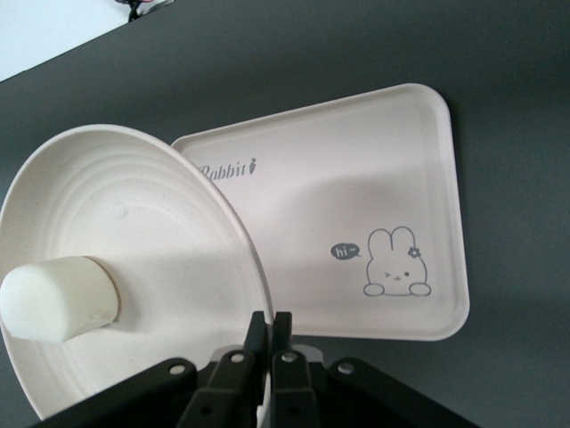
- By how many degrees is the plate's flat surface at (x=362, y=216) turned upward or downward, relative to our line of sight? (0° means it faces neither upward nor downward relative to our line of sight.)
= 3 degrees downward
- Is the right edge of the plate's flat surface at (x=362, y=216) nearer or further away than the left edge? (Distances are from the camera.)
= Nearer
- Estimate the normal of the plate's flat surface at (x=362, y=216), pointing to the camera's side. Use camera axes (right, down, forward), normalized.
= x=-0.40, y=0.04, z=-0.91
